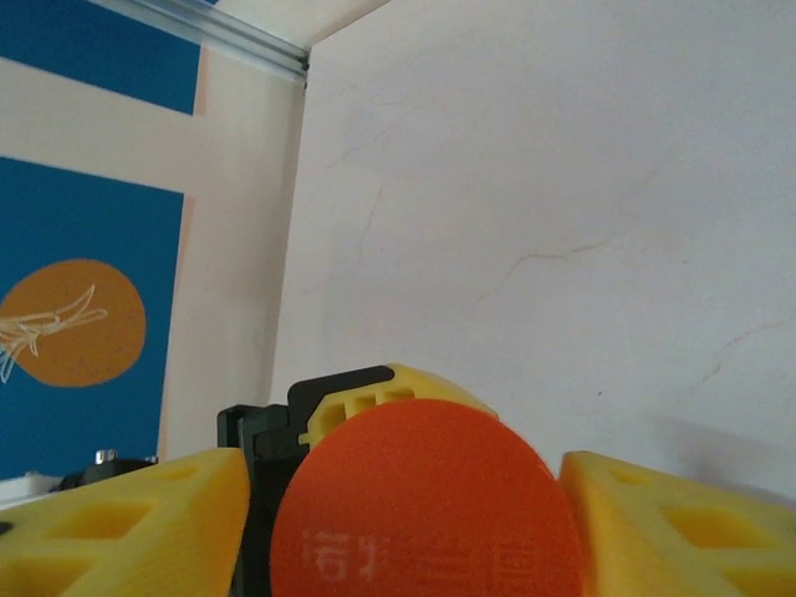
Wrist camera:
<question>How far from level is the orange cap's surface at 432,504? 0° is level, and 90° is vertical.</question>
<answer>45 degrees</answer>
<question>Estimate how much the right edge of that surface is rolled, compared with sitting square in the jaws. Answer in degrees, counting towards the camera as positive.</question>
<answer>5</answer>
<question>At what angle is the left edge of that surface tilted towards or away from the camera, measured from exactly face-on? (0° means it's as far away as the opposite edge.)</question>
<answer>2 degrees away</answer>
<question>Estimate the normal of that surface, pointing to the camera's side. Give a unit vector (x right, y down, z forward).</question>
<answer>[-0.09, -0.36, -0.93]</answer>
